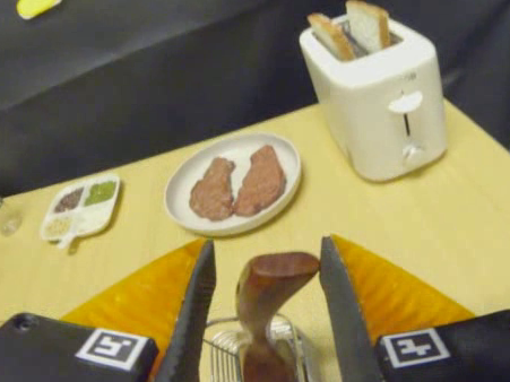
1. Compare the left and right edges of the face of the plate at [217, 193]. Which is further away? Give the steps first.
Normal (right, down, forward): (-0.36, -0.65, -0.67)
Result: the left edge
